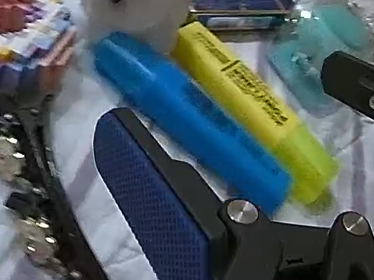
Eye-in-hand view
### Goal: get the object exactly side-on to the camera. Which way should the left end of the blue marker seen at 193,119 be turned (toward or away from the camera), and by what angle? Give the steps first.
Ends: left 100,39; right 282,201
Axis, right to left (right, down, forward): x=-0.75, y=-0.66, z=0.02
Result: turn it 2° toward the camera

